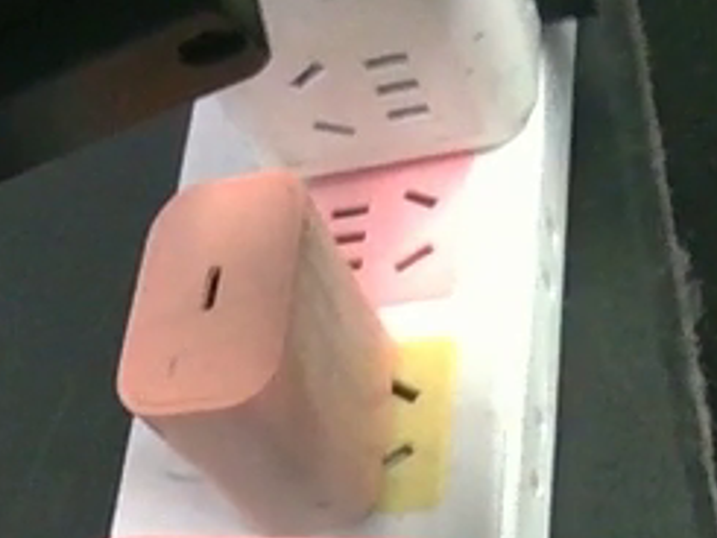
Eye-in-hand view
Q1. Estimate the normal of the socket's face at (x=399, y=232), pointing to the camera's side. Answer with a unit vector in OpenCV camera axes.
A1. x=-0.30, y=-0.58, z=-0.76

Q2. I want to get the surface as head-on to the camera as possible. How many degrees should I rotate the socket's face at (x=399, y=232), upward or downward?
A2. Turn it down by 39°.

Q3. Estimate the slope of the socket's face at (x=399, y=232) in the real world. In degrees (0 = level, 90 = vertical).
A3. 3°.

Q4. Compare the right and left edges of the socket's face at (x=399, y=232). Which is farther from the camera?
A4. Left.

